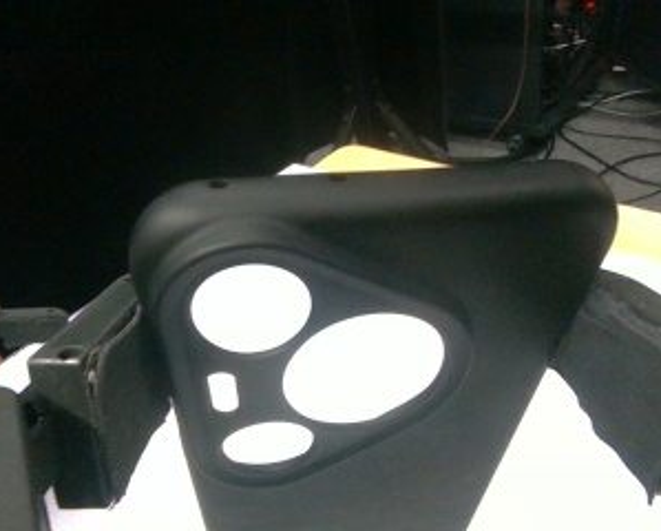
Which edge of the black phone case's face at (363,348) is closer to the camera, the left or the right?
left
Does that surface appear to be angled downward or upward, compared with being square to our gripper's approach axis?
down
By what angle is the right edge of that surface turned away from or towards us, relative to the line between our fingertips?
8 deg away
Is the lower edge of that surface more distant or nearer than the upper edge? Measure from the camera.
more distant
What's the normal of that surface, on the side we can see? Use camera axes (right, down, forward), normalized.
(0.16, 0.50, -0.85)
